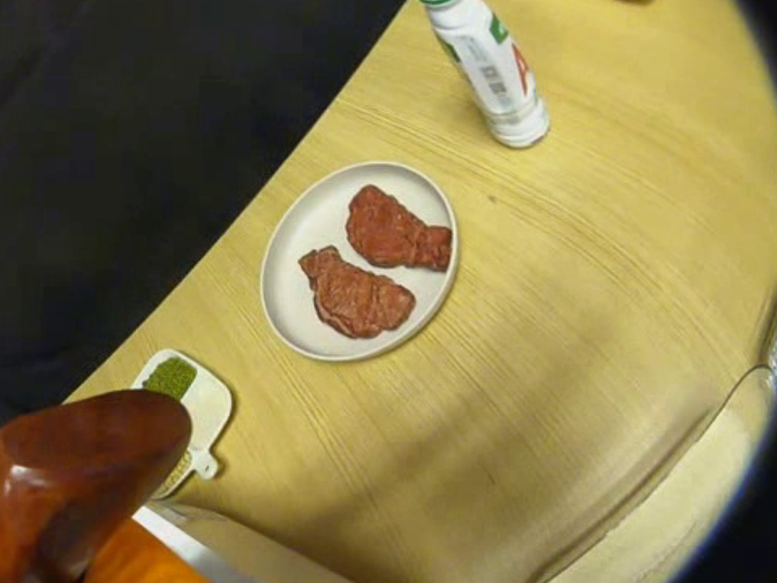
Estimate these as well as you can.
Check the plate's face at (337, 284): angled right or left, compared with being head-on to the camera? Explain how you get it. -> Normal (right, down, forward): (-0.41, -0.35, -0.85)
Result: left
